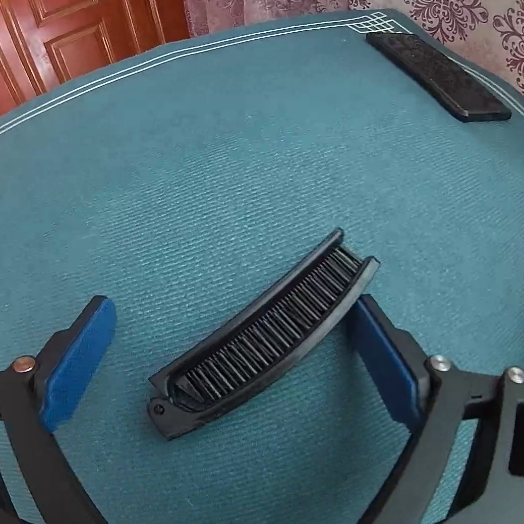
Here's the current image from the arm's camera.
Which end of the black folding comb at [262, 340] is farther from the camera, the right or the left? Right
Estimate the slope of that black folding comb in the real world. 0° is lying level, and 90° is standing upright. 2°
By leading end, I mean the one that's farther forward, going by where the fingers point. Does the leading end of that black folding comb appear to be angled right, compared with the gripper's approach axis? Yep
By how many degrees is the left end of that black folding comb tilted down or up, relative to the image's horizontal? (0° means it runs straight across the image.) Down by 40°
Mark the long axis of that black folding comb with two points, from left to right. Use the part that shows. [152, 421] and [363, 246]
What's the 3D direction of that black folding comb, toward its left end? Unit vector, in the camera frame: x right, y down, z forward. x=-0.74, y=0.58, z=-0.33
